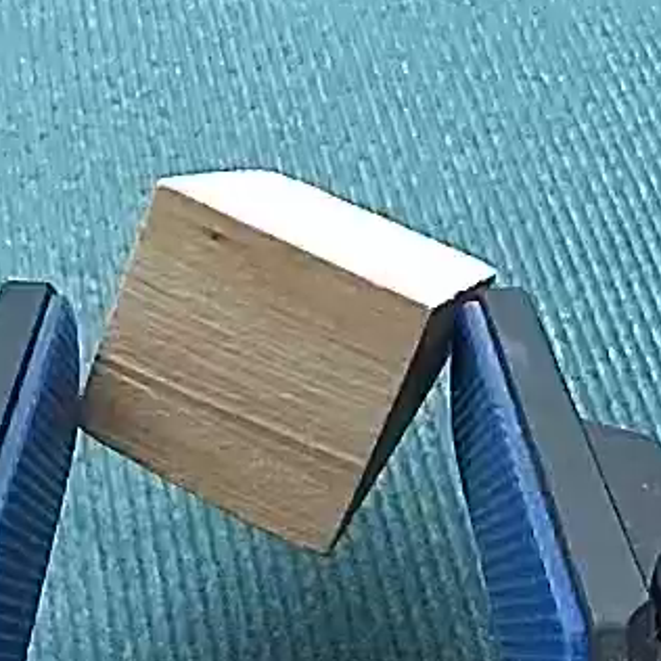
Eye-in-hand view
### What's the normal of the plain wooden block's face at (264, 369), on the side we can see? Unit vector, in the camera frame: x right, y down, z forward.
(-0.34, 0.20, -0.92)

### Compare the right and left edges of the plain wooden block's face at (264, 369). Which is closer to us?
right

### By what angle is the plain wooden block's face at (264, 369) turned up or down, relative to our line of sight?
14 deg down

